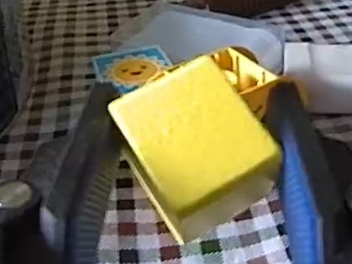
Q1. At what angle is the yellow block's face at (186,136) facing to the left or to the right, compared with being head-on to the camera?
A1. to the left by 5°

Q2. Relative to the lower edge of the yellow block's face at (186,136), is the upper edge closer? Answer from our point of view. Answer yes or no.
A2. no

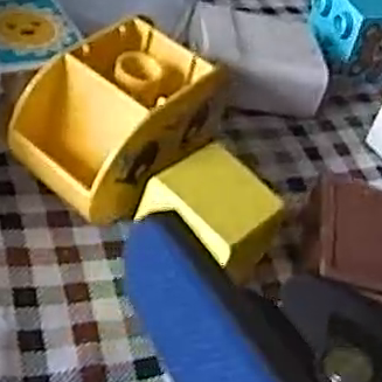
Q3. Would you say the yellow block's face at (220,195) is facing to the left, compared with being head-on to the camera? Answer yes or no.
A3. no

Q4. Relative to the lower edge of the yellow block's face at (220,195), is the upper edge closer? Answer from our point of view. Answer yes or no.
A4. no

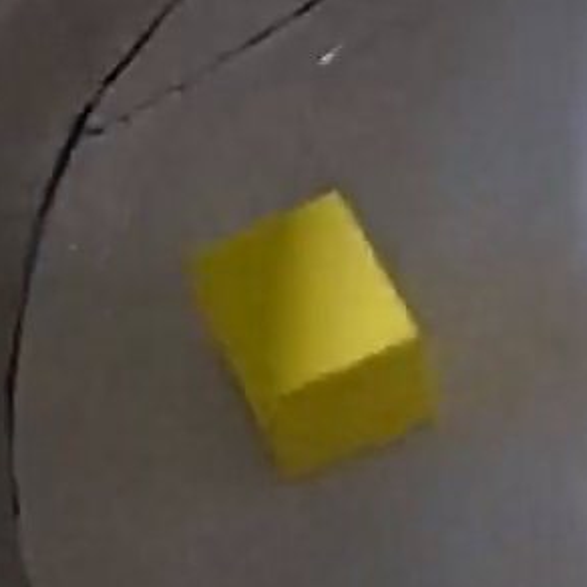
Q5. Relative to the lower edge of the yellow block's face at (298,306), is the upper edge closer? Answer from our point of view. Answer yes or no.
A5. no

